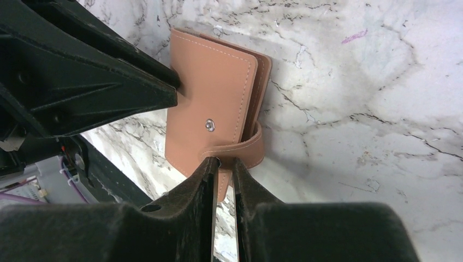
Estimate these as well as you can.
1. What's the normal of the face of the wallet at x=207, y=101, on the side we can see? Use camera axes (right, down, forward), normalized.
[-0.63, 0.25, -0.73]
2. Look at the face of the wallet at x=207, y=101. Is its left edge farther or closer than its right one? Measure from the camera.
farther
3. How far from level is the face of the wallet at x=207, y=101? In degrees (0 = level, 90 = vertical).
4 deg
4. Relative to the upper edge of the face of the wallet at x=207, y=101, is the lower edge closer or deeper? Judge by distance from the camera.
deeper
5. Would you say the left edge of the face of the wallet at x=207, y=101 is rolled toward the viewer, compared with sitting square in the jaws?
no
